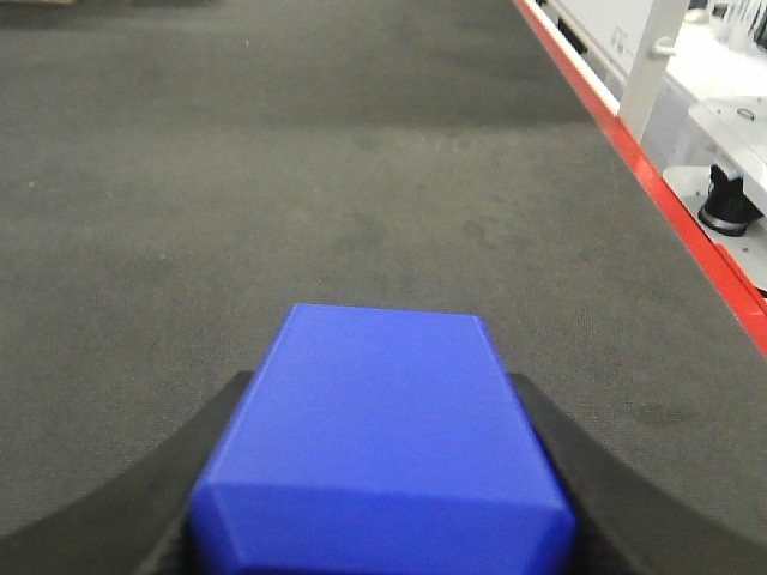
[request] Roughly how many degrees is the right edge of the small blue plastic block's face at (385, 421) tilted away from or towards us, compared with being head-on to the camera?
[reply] away from us by 7°
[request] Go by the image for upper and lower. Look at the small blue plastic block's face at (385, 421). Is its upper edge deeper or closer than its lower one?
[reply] deeper
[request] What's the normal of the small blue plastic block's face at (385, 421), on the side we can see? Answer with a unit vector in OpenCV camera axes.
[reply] (0.07, -0.92, -0.38)
